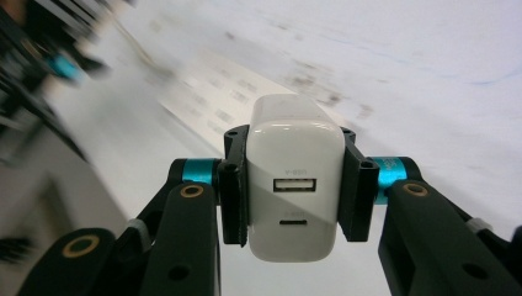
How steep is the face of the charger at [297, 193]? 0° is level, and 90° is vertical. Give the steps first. Normal (right, down, forward): (0.01, 0.28, -0.96)
Up: (-0.39, -0.36, -0.85)
Result: 45°
